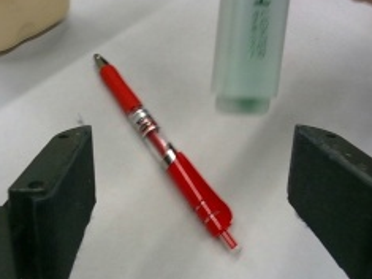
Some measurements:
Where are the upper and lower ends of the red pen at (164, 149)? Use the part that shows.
(93, 56) and (238, 246)
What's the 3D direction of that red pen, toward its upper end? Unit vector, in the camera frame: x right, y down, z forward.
(-0.58, -0.72, 0.39)
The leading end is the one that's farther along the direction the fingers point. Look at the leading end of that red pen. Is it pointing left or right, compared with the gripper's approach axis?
left
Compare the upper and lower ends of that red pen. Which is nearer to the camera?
lower
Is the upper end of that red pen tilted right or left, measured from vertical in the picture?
left
